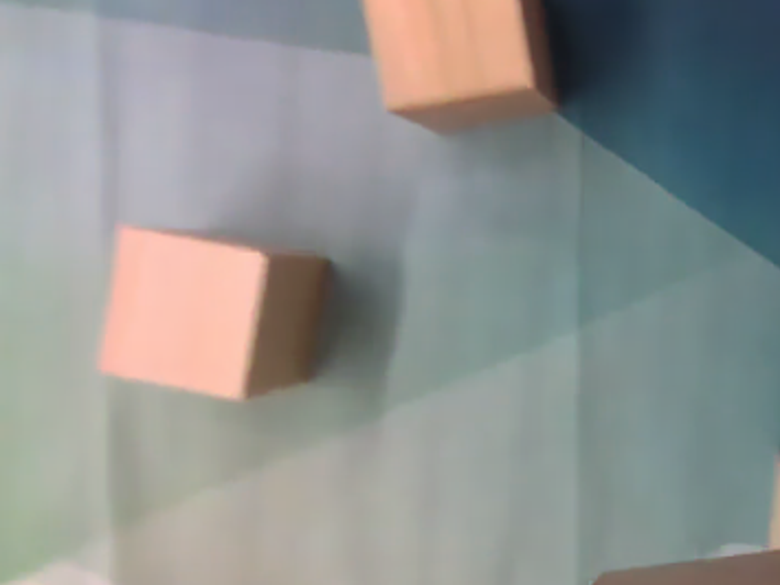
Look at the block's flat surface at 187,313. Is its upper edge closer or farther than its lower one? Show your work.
Normal (right, down, forward): [-0.31, 0.13, -0.94]
Result: closer

